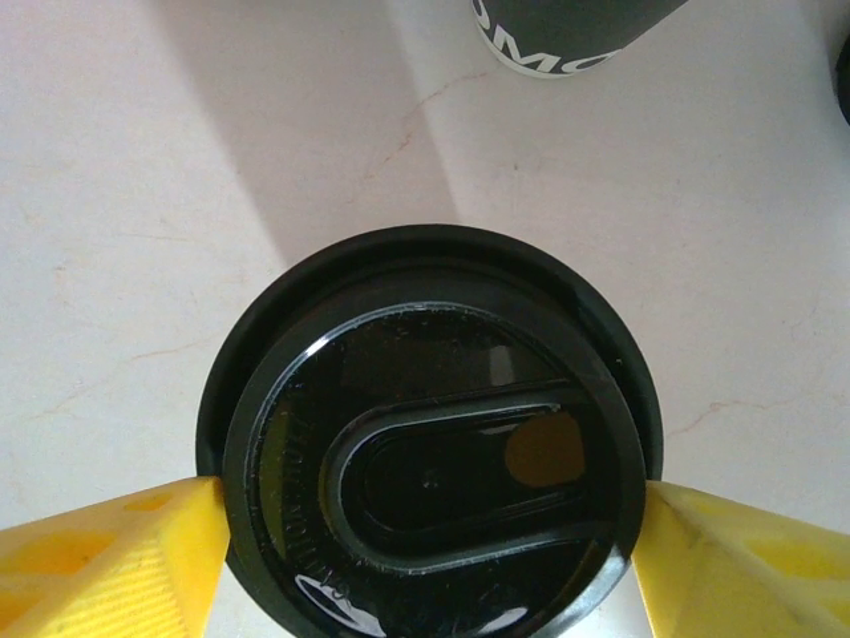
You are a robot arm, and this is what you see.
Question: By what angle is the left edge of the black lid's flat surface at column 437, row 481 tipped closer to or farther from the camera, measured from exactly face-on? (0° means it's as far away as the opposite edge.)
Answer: 1 degree closer

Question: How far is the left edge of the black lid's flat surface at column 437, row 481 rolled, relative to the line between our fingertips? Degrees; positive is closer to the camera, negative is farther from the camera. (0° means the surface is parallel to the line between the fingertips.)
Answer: 0

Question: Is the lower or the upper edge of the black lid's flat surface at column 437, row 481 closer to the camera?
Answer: upper

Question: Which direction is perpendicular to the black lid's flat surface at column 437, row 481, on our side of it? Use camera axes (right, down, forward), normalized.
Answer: (-0.01, 0.12, -0.99)

